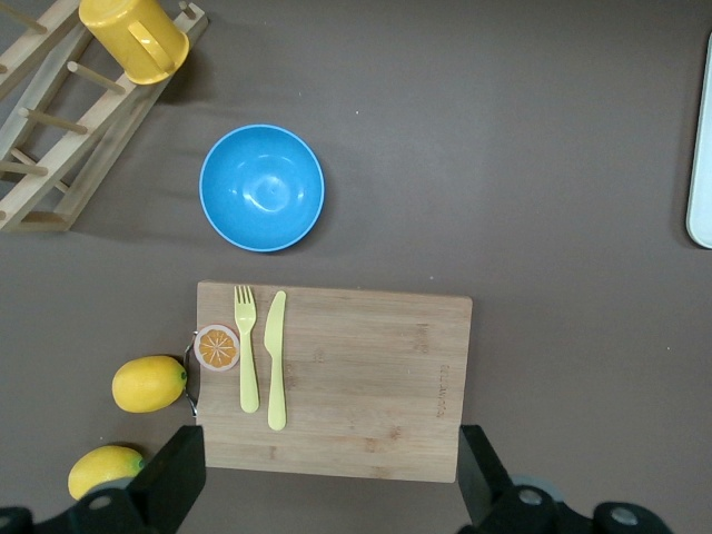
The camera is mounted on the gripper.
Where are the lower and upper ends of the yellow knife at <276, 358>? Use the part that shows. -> <278, 430> and <274, 291>
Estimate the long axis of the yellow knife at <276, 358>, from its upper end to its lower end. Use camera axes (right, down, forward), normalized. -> [0.00, 1.00, 0.10]
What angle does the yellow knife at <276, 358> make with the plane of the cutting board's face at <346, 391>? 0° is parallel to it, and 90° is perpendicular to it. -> 1 degree
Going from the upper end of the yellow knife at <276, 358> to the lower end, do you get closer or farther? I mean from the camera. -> Farther
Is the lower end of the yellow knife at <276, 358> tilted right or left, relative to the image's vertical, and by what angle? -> 2 degrees right
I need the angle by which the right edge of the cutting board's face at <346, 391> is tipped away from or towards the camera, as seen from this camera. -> 3 degrees towards the camera
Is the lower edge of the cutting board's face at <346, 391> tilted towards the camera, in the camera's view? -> No
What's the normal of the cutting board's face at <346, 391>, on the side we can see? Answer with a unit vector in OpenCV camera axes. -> [-0.03, 0.12, -0.99]
